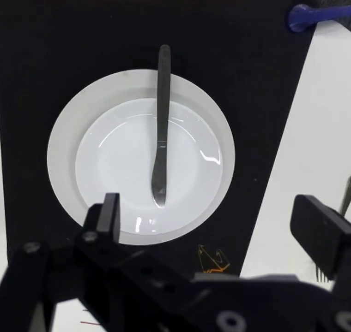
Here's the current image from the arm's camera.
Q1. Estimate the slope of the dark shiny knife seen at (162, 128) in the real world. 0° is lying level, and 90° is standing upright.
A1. 4 deg.

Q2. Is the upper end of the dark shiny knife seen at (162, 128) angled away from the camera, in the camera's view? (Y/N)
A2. N

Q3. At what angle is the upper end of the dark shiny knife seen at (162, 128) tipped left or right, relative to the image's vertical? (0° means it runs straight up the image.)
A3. 2 deg right.

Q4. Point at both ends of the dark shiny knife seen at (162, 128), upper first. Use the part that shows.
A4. (165, 44) and (158, 207)

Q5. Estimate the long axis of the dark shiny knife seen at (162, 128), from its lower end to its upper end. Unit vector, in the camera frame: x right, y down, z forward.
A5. (0.06, -0.88, -0.47)

